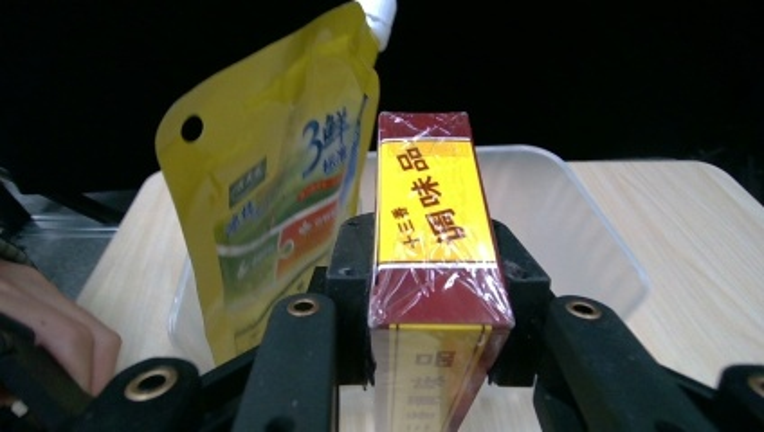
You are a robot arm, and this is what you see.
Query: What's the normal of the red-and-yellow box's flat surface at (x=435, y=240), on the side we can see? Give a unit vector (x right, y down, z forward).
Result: [0.02, -0.64, -0.77]
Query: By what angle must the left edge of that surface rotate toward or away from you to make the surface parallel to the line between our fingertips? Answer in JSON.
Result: {"turn": "away", "degrees": 1}
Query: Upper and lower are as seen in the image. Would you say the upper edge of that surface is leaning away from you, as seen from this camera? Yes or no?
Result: yes
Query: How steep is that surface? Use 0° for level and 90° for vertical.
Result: 7°
